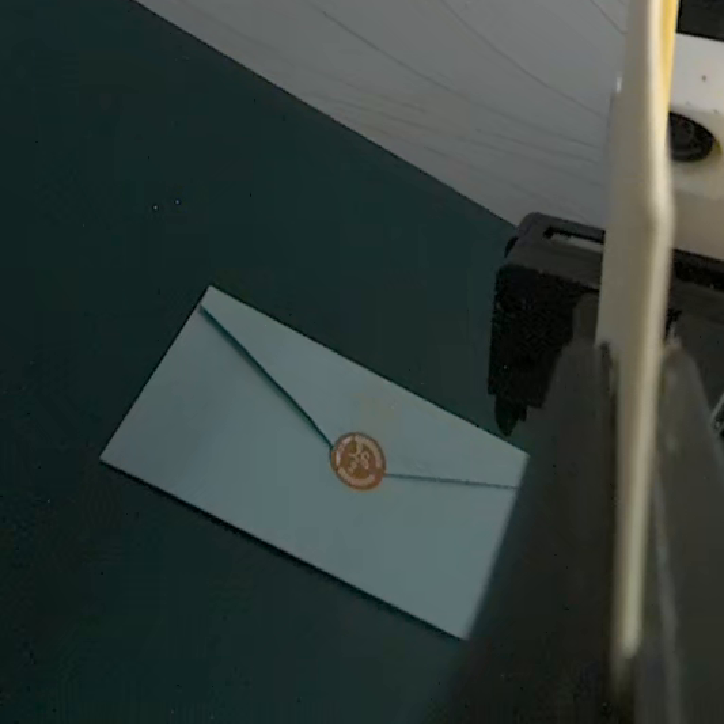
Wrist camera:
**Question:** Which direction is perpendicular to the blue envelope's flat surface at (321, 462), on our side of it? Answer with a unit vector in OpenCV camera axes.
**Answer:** (0.41, -0.63, -0.66)

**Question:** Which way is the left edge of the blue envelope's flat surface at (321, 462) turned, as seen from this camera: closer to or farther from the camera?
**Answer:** closer

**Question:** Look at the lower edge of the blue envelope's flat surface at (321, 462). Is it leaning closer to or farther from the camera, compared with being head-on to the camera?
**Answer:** closer

